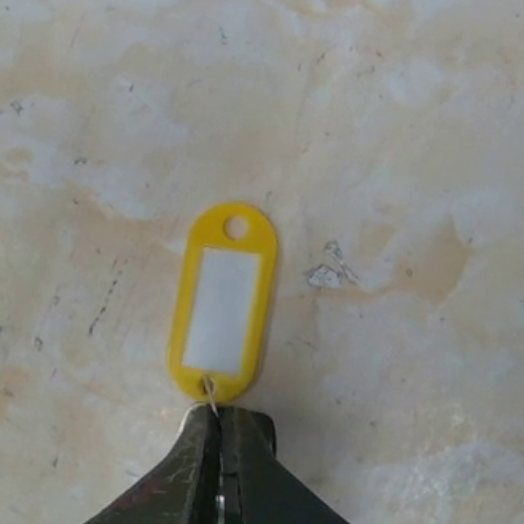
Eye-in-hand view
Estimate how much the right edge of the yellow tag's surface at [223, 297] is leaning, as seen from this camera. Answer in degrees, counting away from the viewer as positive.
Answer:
-7
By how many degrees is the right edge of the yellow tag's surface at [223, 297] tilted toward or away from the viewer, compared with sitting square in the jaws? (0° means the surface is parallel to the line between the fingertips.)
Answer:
toward by 6°
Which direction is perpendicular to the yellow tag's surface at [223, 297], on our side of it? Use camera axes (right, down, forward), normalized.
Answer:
x=-0.06, y=-0.11, z=-0.99
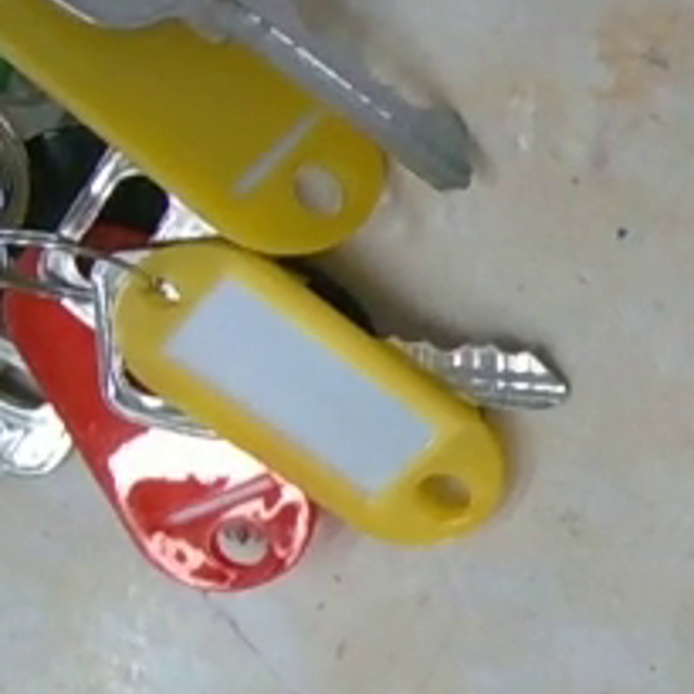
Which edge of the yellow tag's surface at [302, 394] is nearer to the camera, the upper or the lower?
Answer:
upper
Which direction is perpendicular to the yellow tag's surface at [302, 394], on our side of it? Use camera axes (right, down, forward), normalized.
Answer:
x=-0.29, y=0.38, z=-0.88
